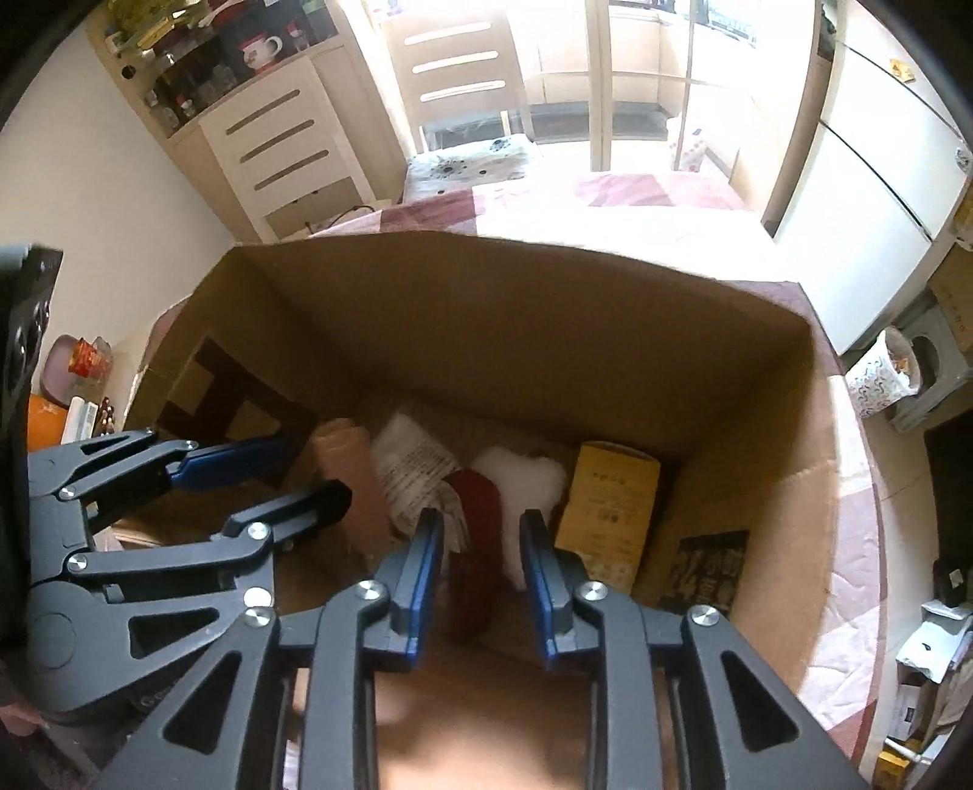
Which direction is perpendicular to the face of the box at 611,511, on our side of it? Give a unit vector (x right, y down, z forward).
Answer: [-0.16, -0.37, -0.91]
